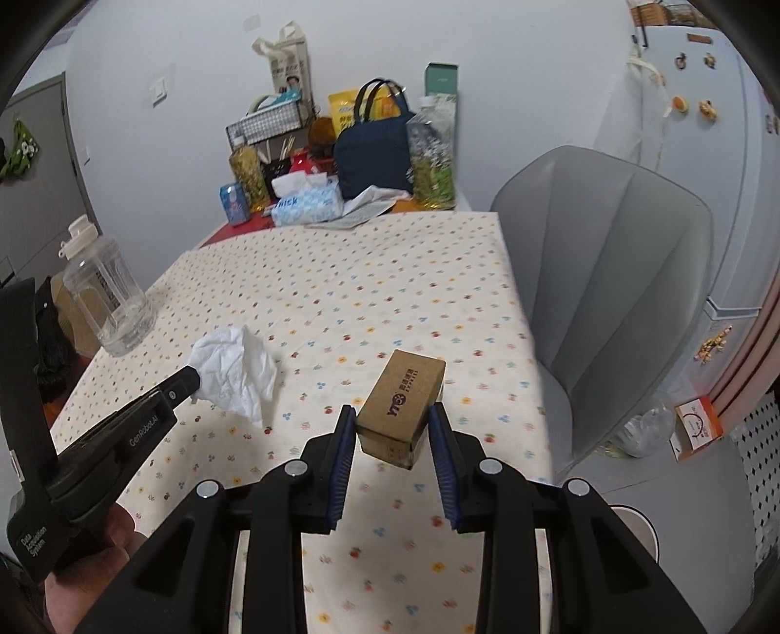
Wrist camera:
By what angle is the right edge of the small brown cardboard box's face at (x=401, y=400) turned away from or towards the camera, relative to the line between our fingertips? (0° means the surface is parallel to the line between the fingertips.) towards the camera by 3°
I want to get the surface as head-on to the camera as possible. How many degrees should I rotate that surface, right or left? turn it right by 1°
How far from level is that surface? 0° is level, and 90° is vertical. 4°
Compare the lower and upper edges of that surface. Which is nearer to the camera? the lower edge
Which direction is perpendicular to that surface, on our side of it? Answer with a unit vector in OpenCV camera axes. x=-0.04, y=-0.75, z=-0.66
